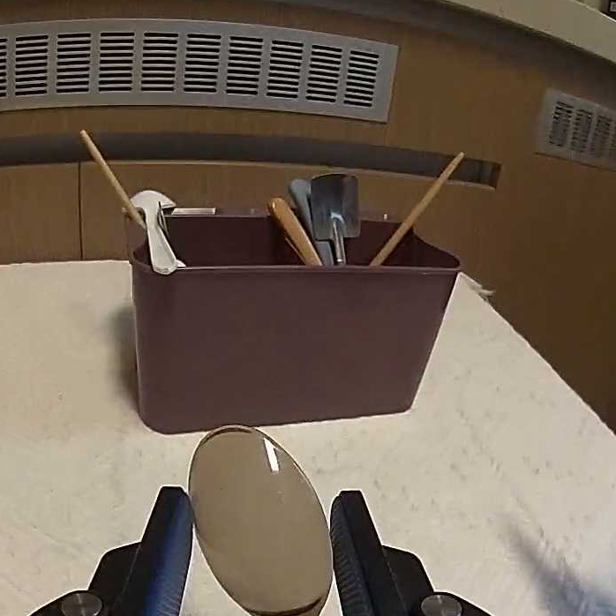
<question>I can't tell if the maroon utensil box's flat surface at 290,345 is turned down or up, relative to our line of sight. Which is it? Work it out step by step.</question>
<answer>Normal (right, down, forward): [0.31, 0.50, -0.81]
Result: Down</answer>
